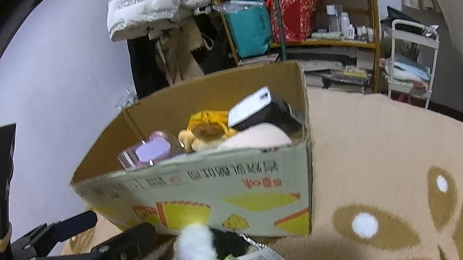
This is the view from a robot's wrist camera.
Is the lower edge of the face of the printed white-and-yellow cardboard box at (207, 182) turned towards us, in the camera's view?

no

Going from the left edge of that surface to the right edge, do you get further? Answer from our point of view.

no

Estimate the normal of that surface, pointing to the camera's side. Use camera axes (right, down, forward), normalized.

[-0.17, 0.61, -0.77]

